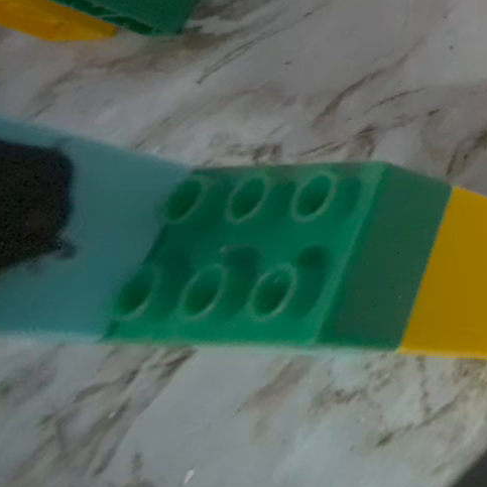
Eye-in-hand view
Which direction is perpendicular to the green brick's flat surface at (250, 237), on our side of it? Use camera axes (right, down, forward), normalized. [-0.75, -0.15, -0.64]
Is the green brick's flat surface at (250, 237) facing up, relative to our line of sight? yes
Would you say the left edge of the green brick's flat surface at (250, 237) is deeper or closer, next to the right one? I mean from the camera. deeper
